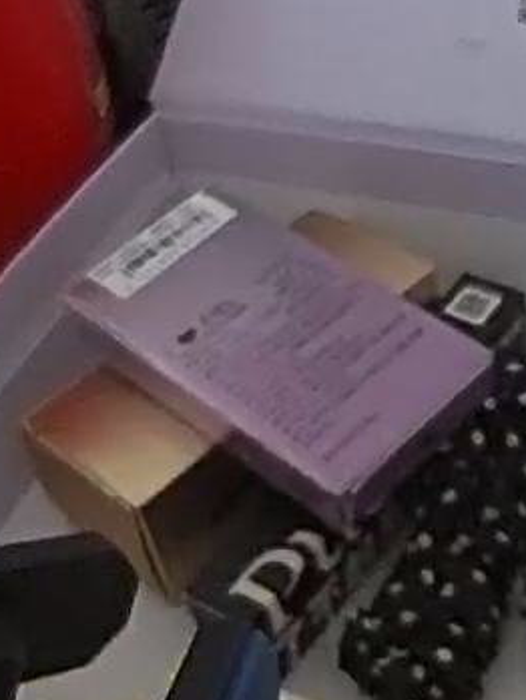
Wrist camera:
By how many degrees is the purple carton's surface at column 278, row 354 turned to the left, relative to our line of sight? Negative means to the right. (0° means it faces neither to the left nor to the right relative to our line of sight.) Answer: 8
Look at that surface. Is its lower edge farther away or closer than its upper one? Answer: Closer
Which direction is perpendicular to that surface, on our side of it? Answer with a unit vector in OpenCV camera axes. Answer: x=-0.11, y=-0.67, z=-0.74
